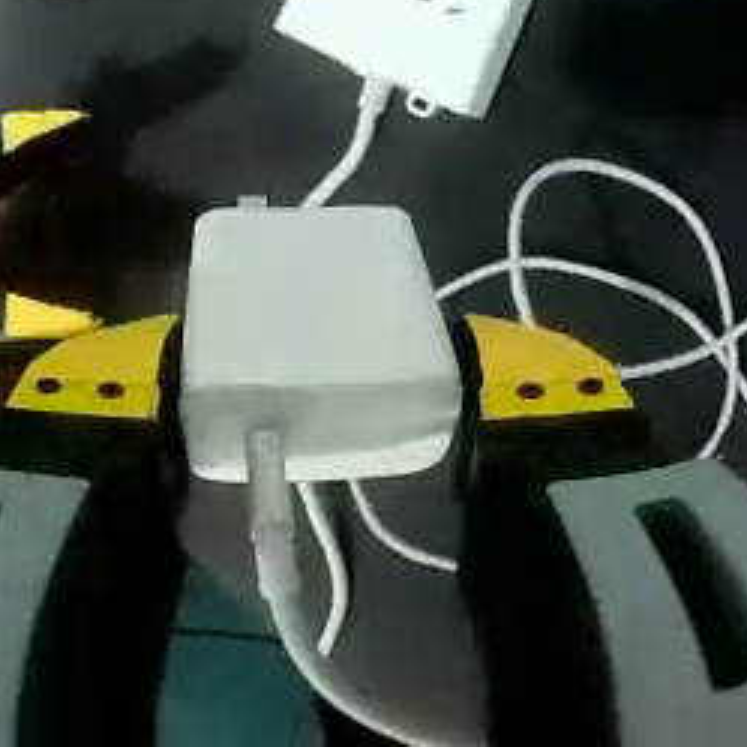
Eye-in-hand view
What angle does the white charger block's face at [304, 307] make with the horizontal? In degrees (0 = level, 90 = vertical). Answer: 59°.
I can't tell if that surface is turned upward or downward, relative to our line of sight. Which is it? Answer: Up.
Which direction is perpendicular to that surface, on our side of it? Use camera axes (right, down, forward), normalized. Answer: (0.03, -0.61, -0.79)
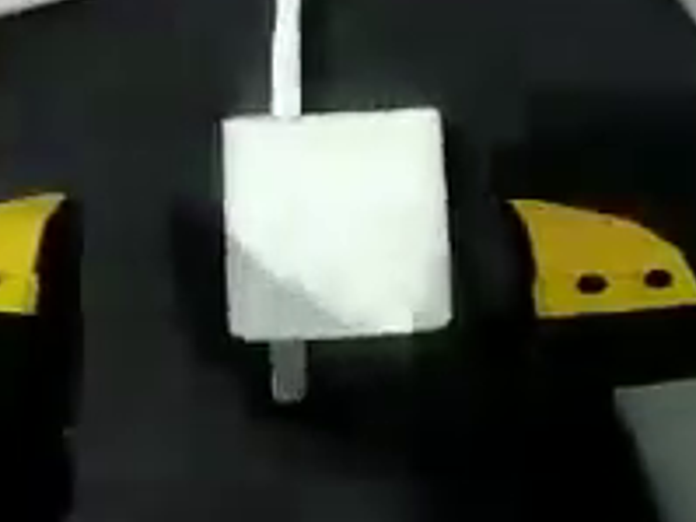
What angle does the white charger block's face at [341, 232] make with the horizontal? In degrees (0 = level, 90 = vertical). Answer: 2°.
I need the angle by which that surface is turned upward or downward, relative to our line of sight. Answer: Down by 6°.
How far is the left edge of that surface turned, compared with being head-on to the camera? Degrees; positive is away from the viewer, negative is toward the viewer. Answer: -4
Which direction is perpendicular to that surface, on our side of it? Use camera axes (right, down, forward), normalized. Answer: (0.09, 0.13, -0.99)
